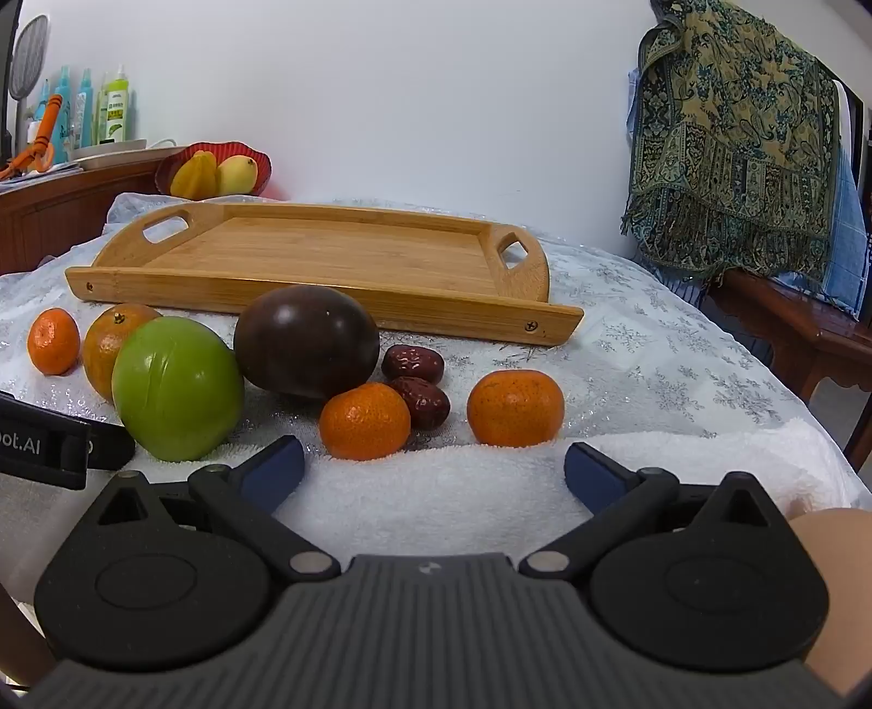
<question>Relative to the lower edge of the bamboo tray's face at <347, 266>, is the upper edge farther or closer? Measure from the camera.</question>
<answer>farther</answer>
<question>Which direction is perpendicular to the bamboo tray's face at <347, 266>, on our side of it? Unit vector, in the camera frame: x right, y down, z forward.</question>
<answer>x=0.12, y=-0.87, z=-0.48</answer>
